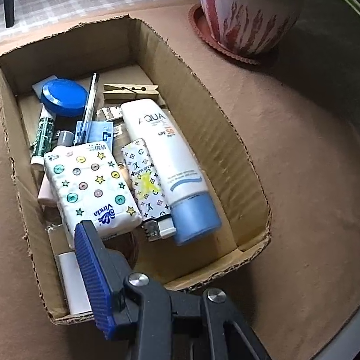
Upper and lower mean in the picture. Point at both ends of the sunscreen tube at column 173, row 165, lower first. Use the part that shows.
column 204, row 237 and column 136, row 96
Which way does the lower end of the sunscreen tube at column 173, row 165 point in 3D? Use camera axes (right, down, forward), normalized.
(0.41, 0.82, -0.39)
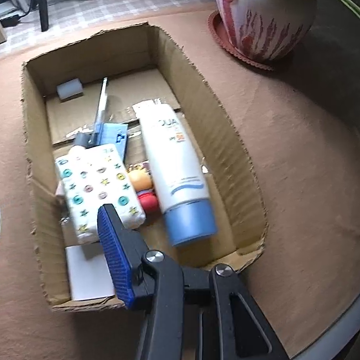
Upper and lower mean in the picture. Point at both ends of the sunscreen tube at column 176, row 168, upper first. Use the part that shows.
column 149, row 98 and column 194, row 241
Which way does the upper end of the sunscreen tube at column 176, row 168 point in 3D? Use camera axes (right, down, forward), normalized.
(-0.29, -0.87, 0.41)
